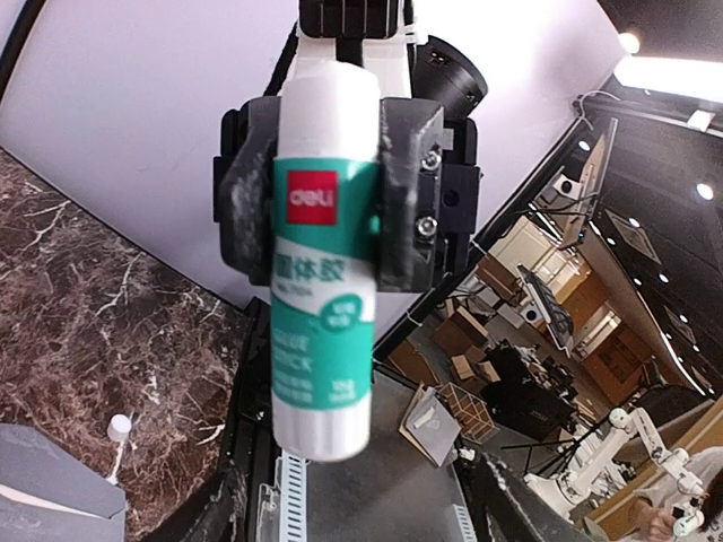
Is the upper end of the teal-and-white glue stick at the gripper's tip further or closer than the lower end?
closer

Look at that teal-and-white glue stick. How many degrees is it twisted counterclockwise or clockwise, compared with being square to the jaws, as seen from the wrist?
3 degrees clockwise

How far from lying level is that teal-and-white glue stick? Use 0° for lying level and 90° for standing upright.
52 degrees

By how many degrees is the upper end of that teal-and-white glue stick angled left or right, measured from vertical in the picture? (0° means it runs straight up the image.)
1 degree right

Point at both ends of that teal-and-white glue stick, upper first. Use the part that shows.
[327, 61] and [323, 461]

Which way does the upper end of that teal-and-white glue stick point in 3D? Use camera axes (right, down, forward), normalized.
x=0.03, y=-0.98, z=-0.18

